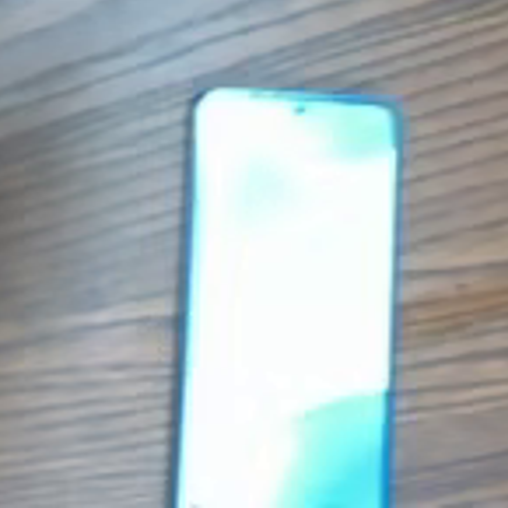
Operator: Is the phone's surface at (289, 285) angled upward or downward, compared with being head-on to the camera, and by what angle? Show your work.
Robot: Normal (right, down, forward): x=0.20, y=0.15, z=-0.97
Result: 10 degrees down
